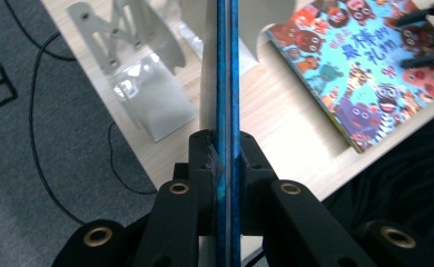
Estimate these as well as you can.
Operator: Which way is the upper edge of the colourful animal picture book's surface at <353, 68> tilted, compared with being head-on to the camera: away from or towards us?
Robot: Away
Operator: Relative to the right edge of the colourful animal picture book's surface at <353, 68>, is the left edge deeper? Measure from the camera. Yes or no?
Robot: No
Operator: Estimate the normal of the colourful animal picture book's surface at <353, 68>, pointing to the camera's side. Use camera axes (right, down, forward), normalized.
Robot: x=0.13, y=-0.18, z=-0.98
